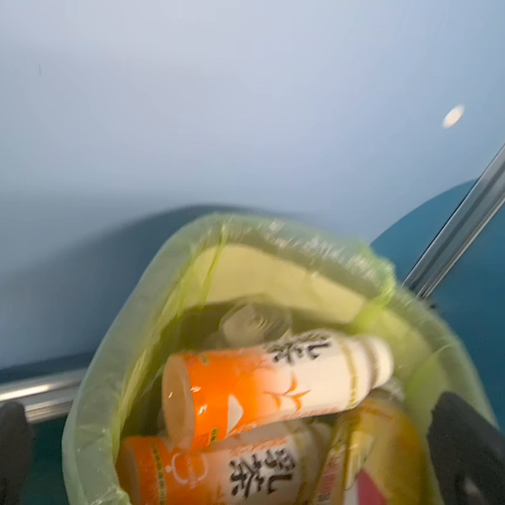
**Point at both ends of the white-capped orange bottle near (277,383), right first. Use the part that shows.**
(391,355) and (163,412)

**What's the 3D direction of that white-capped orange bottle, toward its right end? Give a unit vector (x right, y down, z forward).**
(0.92, -0.11, 0.37)

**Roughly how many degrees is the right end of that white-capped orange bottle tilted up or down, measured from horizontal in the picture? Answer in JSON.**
{"direction": "up", "degrees": 14}

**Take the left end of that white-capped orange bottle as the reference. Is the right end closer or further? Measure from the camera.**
further

